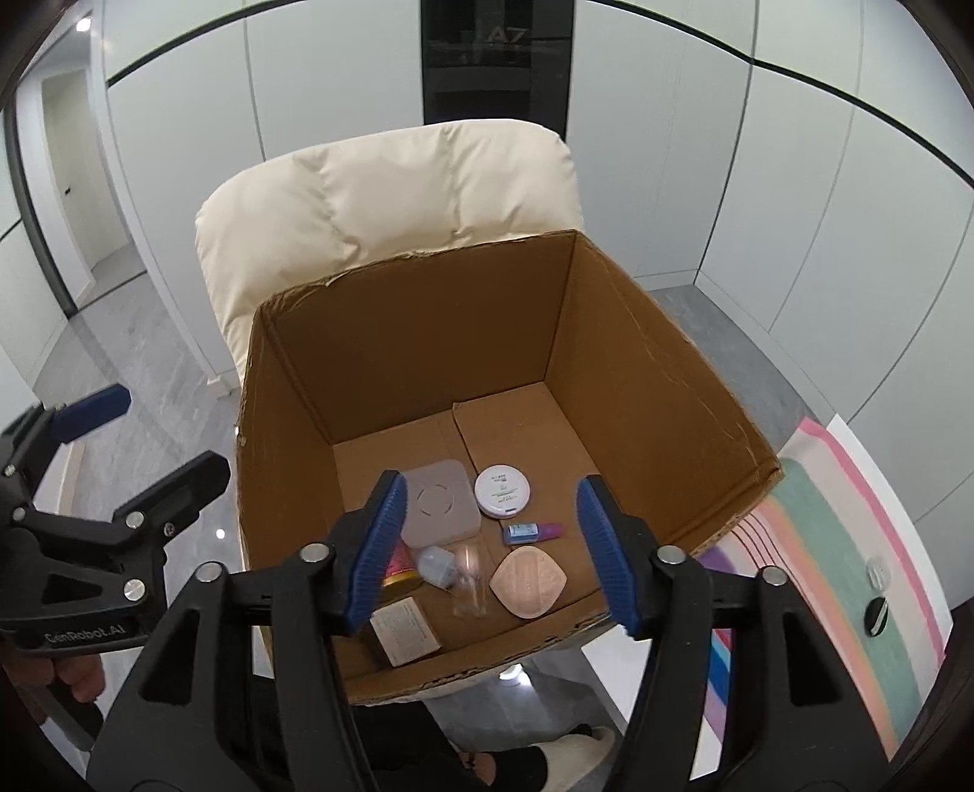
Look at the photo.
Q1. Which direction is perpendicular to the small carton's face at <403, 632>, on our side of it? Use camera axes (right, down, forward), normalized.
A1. x=0.06, y=-0.58, z=-0.81

